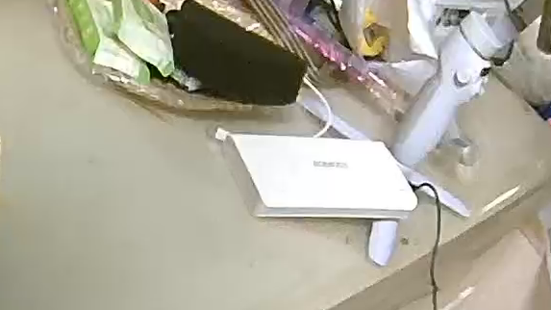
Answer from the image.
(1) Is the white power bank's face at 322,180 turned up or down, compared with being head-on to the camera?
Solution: up
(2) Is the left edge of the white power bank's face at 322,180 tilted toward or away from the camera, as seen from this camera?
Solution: toward the camera
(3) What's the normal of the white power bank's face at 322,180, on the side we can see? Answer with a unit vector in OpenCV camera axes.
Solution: (0.33, -0.70, -0.63)
